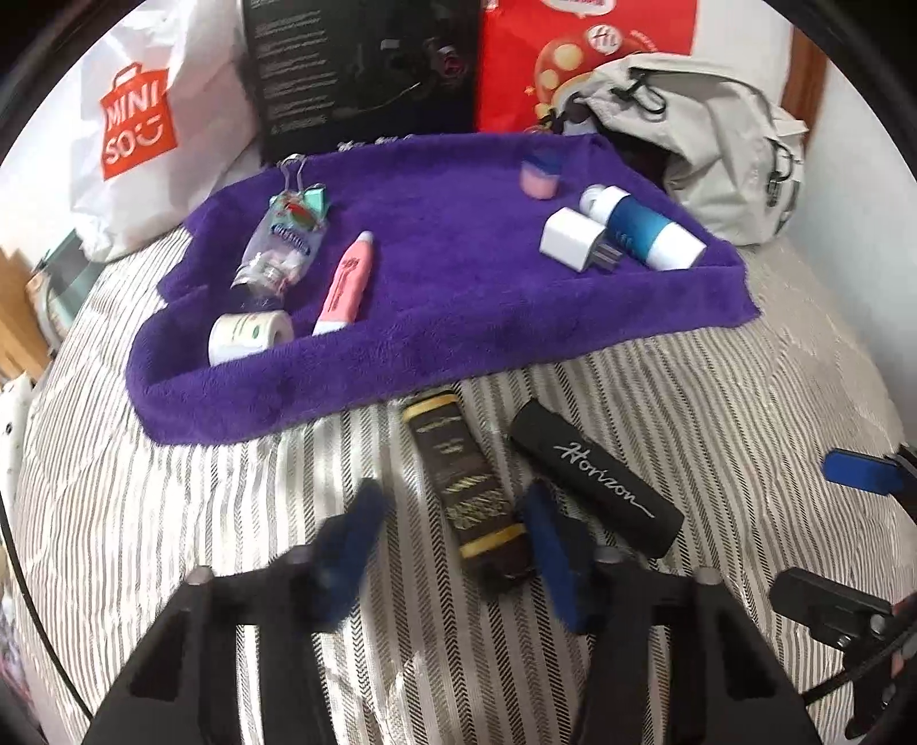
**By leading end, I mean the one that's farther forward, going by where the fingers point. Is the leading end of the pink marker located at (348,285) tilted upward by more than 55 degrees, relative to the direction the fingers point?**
no

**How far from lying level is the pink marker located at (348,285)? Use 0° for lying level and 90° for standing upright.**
0 degrees

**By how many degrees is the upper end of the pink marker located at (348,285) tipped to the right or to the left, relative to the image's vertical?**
21 degrees right

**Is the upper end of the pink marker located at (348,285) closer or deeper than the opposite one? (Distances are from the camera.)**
deeper

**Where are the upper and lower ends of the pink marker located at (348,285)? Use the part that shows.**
(369,231) and (329,339)

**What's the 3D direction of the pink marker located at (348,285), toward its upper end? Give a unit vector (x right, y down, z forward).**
(0.04, -0.82, 0.57)

